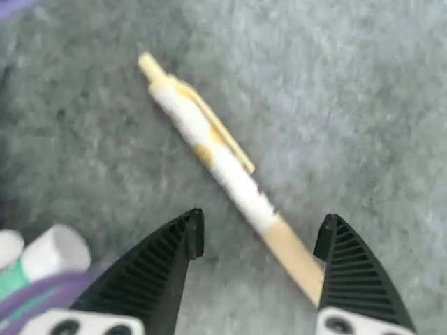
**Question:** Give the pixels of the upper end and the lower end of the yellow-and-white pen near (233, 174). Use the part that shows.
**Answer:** (144, 52) and (324, 299)

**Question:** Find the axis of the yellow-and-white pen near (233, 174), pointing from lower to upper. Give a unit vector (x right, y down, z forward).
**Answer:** (-0.59, -0.81, -0.07)

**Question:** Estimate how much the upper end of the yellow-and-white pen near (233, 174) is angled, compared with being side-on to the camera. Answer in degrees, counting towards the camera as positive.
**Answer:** 7

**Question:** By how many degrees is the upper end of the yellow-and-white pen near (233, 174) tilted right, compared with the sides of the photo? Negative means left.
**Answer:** -36

